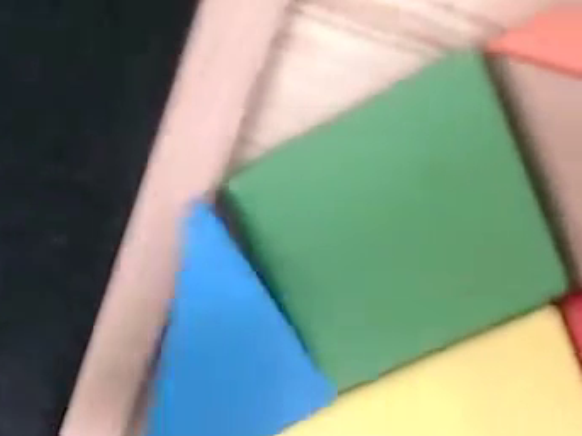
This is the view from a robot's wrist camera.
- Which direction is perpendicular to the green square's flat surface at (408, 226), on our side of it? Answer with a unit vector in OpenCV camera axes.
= [0.19, 0.11, -0.98]
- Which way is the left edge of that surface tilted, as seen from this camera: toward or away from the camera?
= Toward.
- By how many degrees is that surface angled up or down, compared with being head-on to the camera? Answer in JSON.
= {"direction": "down", "degrees": 8}
